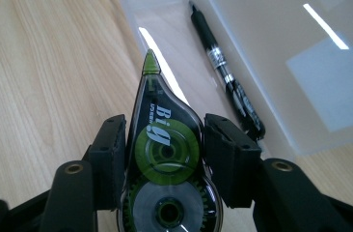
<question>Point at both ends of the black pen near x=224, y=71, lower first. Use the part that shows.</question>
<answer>x=258, y=139 and x=188, y=2</answer>
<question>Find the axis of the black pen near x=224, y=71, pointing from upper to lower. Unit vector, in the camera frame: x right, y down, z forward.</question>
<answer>[0.37, 0.90, -0.23]</answer>
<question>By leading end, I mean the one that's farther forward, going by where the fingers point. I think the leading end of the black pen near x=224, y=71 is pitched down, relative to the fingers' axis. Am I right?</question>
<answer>nope</answer>
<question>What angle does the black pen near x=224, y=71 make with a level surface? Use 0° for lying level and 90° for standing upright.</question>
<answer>0°</answer>
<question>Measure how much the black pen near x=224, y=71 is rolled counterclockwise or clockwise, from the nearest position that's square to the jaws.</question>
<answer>23° counterclockwise</answer>
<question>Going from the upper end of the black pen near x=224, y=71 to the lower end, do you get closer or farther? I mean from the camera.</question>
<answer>closer</answer>
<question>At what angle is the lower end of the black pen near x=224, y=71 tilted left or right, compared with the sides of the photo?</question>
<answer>27° right</answer>
